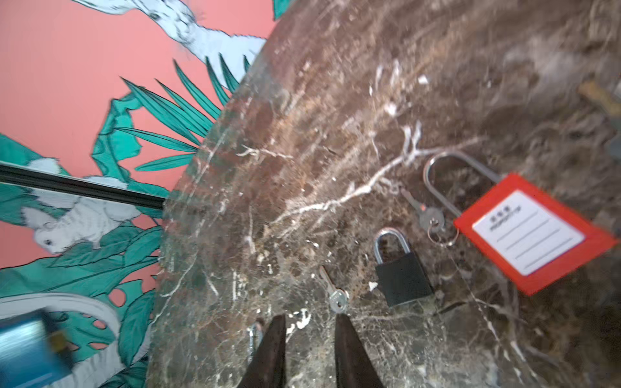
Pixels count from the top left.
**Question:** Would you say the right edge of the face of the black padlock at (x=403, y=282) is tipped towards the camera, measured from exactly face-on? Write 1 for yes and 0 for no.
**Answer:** 1

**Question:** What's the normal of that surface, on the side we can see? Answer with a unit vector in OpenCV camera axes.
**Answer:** [-0.65, -0.23, -0.73]

